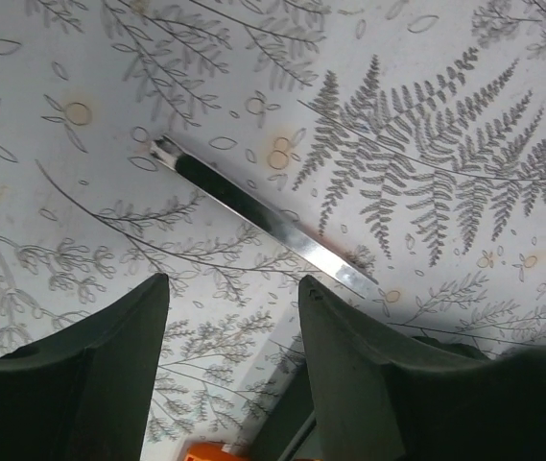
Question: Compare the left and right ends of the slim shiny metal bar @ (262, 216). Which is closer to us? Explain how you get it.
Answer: Ends: left (154, 141); right (371, 292)
Axis, right to left (right, down, forward): (-0.71, -0.49, -0.51)
Result: Left

